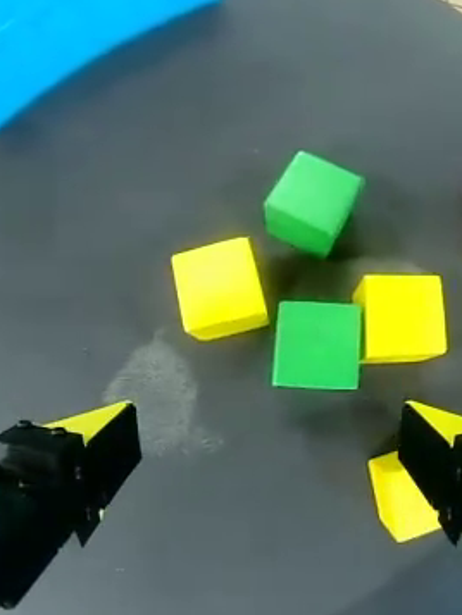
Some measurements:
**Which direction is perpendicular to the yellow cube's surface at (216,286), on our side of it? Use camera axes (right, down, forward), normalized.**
(-0.16, -0.18, -0.97)

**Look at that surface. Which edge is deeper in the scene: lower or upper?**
upper

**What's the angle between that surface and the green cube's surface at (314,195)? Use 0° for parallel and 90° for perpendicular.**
2°

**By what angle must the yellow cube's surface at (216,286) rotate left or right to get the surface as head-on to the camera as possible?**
turn it 12° right

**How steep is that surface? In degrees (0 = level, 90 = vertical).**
2°

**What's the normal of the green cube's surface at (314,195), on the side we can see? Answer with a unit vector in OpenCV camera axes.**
(-0.16, -0.14, -0.98)

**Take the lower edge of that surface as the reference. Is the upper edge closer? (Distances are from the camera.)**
no

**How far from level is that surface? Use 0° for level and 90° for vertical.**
4°

